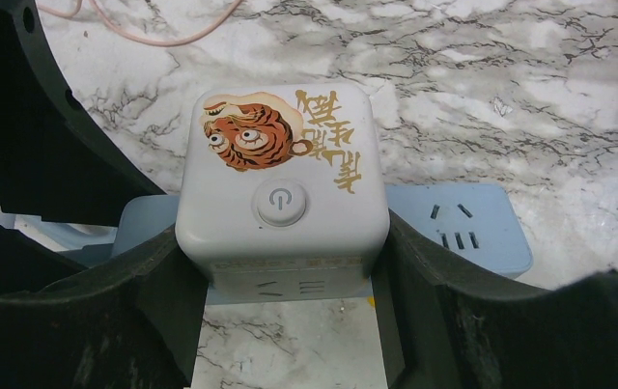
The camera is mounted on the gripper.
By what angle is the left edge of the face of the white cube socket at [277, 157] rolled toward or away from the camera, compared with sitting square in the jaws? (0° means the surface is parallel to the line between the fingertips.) 1° toward.
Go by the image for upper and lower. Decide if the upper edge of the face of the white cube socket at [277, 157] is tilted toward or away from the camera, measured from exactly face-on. Away.
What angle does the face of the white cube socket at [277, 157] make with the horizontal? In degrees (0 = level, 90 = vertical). 27°.
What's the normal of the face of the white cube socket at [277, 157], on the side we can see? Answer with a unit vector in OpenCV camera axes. x=0.00, y=-0.43, z=-0.90
